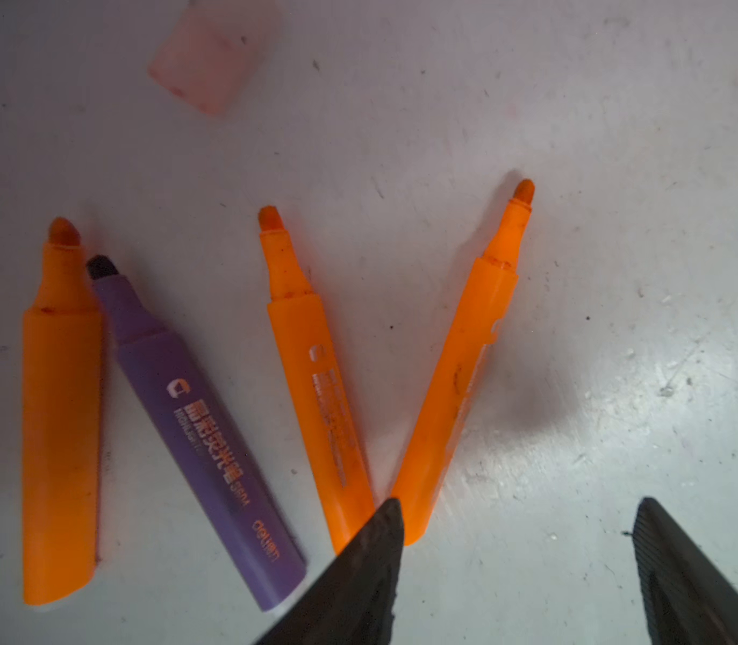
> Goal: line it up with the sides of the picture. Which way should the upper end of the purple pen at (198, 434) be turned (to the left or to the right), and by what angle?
turn it 30° to the right
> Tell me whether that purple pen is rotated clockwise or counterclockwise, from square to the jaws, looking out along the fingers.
counterclockwise
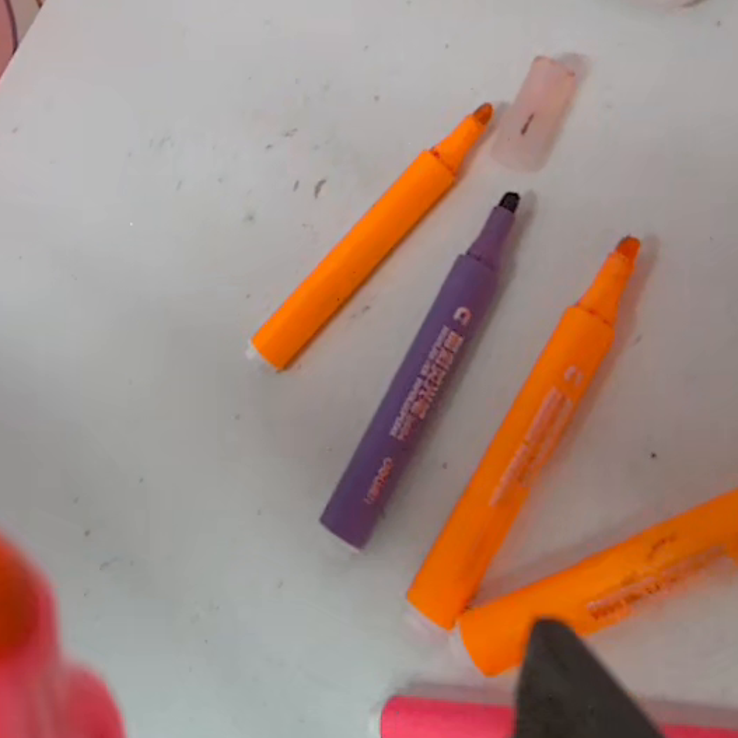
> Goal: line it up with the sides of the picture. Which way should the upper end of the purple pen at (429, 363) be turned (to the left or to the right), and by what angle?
turn it 27° to the left
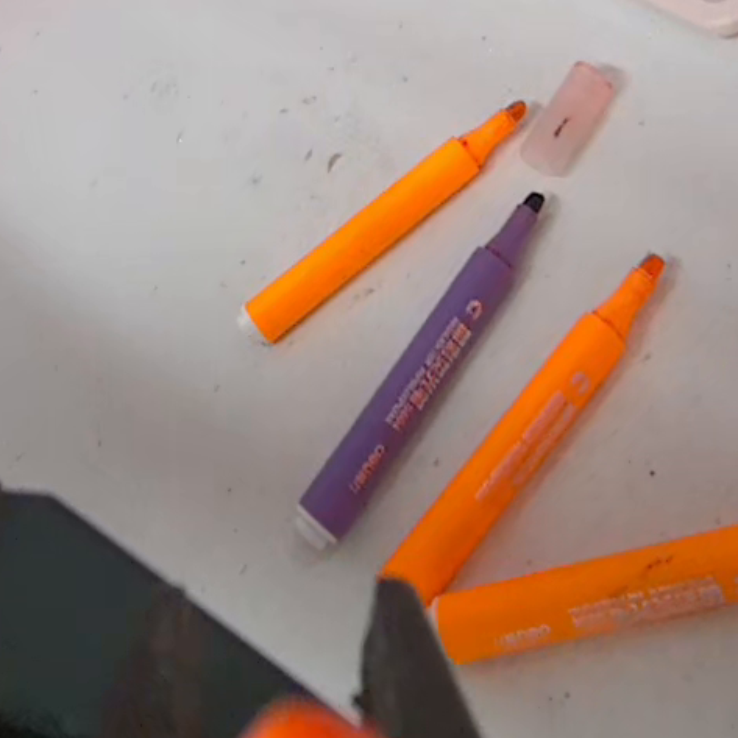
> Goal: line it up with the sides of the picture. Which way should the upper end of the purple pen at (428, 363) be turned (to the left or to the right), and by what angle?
turn it 34° to the left
